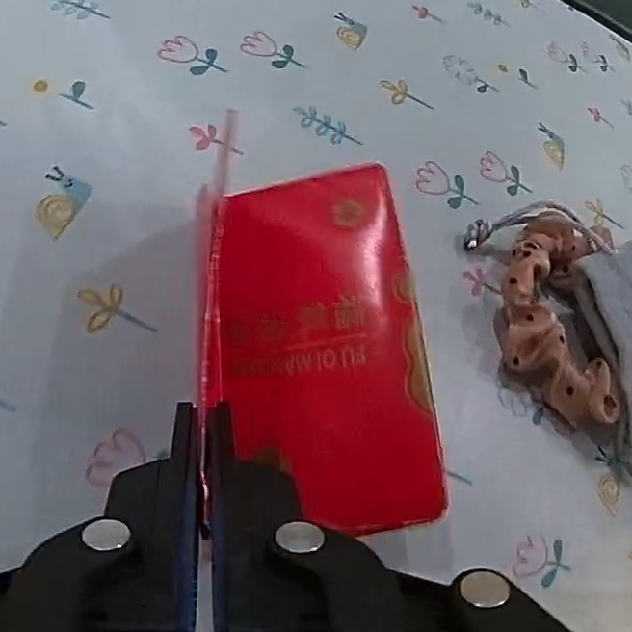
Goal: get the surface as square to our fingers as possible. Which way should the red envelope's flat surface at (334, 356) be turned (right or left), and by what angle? Turn it right by 17 degrees
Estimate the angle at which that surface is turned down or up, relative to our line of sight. Up by 14 degrees
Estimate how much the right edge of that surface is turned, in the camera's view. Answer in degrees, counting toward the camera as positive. 1
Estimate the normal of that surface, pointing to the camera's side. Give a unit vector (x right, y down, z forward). (-0.05, -0.31, -0.95)
